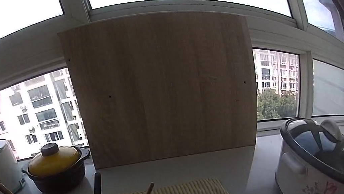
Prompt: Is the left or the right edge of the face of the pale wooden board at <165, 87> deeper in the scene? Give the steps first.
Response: Normal (right, down, forward): (0.28, 0.14, -0.95)
Result: right

